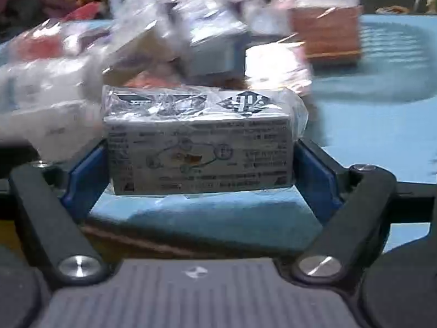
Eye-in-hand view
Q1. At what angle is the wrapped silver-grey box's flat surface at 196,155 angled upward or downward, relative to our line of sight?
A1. 21° downward.

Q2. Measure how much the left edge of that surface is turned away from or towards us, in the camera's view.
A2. 3° away from us.

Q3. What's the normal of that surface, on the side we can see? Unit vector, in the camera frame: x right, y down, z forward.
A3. (0.00, 0.37, -0.93)

